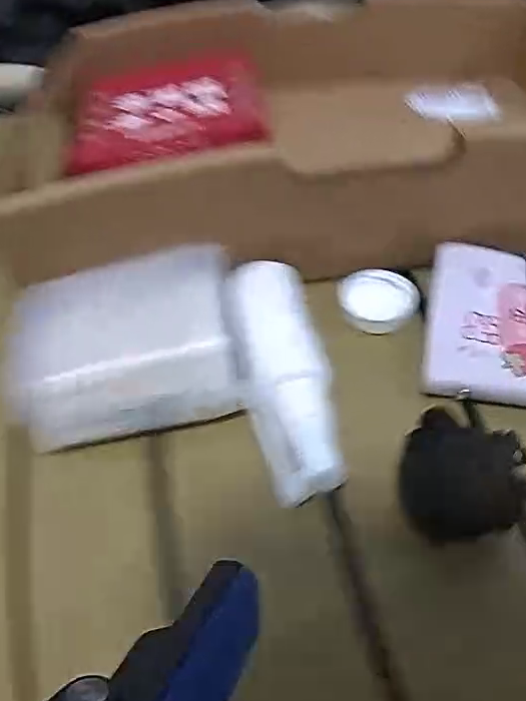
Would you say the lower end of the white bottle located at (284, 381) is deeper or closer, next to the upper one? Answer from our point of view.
Closer.
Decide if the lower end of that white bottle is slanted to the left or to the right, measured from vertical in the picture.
Right.
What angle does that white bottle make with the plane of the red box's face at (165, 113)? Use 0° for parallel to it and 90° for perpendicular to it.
11°.
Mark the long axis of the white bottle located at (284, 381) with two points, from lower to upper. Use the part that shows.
(313, 501) and (260, 261)
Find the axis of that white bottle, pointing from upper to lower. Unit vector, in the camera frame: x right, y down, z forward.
(0.18, 0.85, -0.50)
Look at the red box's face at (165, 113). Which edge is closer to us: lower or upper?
Lower.
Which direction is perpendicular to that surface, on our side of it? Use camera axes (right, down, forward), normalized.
(-0.09, -0.65, -0.76)
